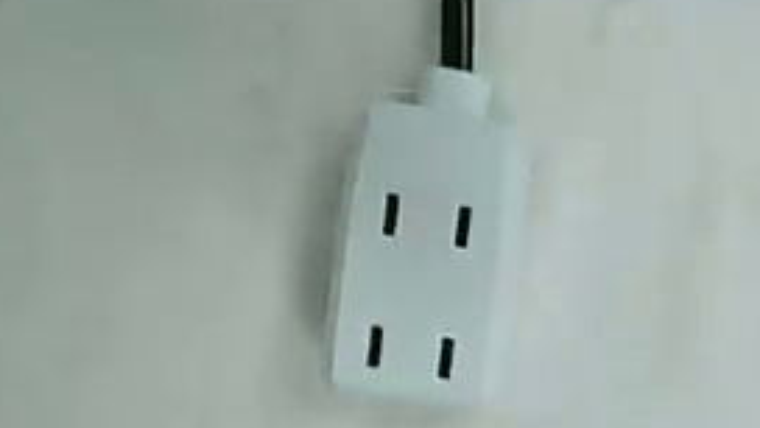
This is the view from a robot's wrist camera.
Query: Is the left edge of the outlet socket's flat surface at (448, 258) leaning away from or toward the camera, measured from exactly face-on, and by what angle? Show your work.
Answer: Normal (right, down, forward): [-0.06, -0.05, -1.00]
Result: 0°
